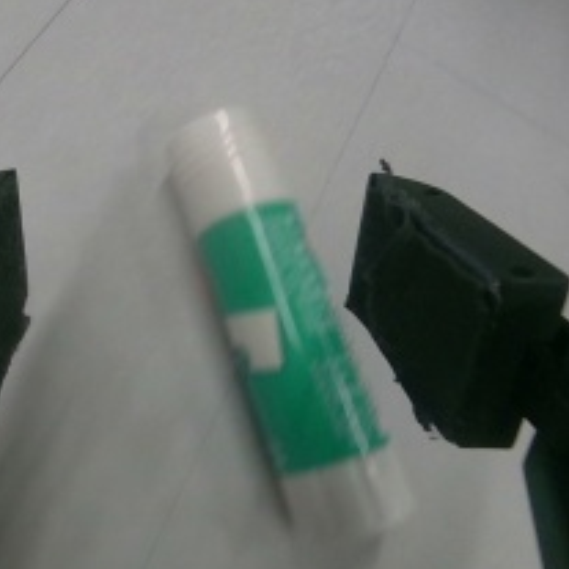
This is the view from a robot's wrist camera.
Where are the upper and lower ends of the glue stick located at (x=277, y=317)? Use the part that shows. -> (x=202, y=117) and (x=360, y=538)
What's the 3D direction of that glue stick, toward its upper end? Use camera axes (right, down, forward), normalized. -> x=-0.35, y=-0.93, z=0.15
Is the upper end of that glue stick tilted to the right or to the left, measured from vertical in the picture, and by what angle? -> Left by 21 degrees
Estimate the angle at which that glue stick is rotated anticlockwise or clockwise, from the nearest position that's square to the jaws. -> Anticlockwise by 21 degrees
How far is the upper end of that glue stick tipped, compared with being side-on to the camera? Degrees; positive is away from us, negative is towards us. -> 7
